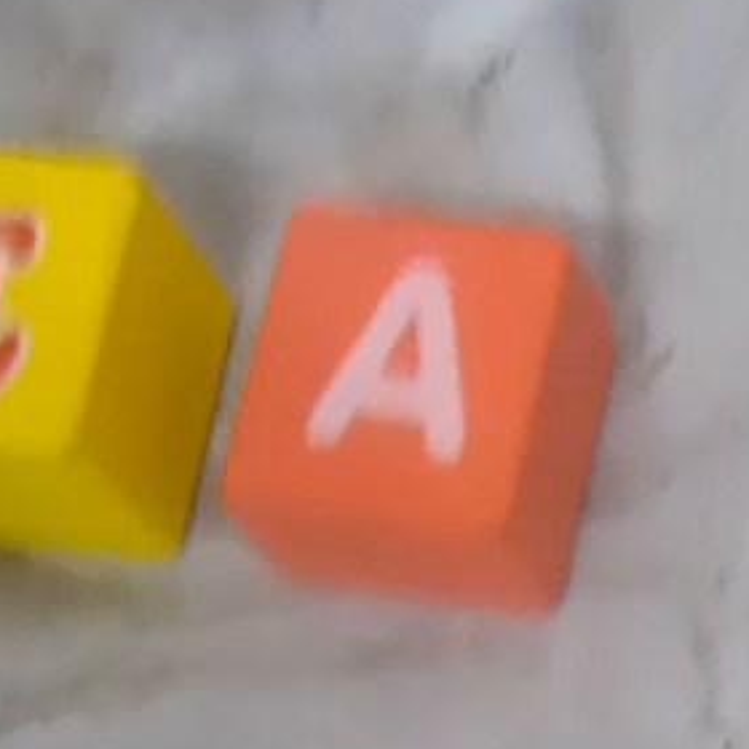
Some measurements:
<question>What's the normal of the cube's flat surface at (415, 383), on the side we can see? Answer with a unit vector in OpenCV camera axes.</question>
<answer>x=-0.40, y=-0.52, z=-0.76</answer>
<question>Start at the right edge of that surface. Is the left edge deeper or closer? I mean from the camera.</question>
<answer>Deeper</answer>
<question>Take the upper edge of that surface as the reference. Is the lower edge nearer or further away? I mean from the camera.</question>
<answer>Nearer</answer>
